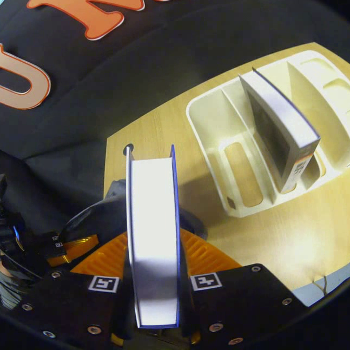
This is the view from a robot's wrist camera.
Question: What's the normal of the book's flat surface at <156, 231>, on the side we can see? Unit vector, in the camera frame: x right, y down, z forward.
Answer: (0.09, -0.29, -0.95)

